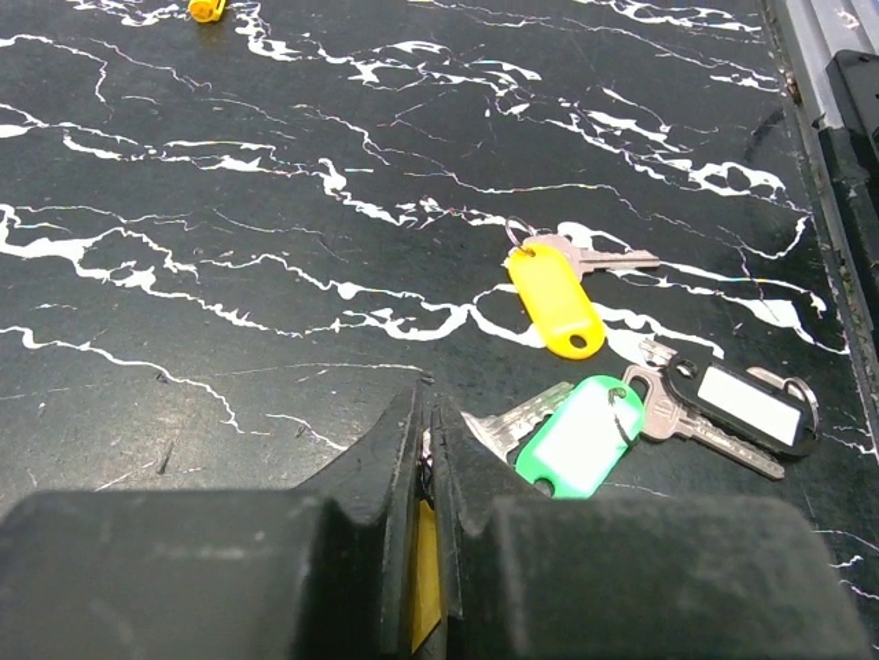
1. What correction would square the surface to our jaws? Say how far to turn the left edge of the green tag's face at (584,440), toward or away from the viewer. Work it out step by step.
Normal (right, down, forward): x=0.04, y=-0.52, z=-0.85
Line between the fingertips: x=1.00, y=0.00, z=0.01
Result: turn it away from the viewer by 1 deg
